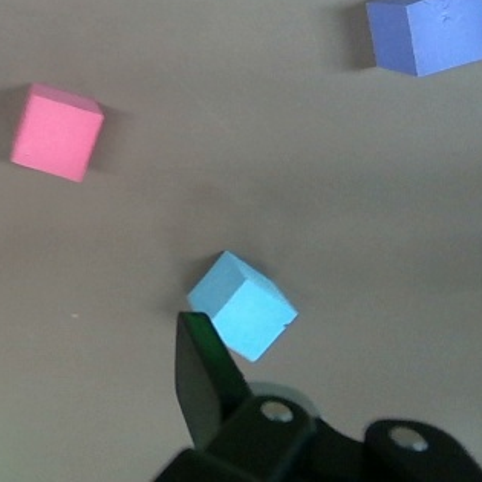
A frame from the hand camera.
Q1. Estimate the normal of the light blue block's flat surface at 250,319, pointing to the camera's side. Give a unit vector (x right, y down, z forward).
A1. [0.32, 0.39, -0.87]

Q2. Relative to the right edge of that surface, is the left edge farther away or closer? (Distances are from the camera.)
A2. Closer

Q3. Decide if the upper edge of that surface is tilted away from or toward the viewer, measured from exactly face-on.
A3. Toward the viewer

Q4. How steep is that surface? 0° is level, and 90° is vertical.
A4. 1°

